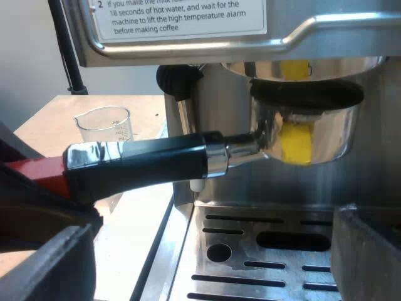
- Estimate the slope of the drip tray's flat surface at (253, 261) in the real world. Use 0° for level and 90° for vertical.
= 2°
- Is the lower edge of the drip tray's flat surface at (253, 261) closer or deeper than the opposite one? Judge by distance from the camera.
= Closer
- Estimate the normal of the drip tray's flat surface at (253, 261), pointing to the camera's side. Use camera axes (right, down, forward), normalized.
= [-0.09, -0.84, -0.53]
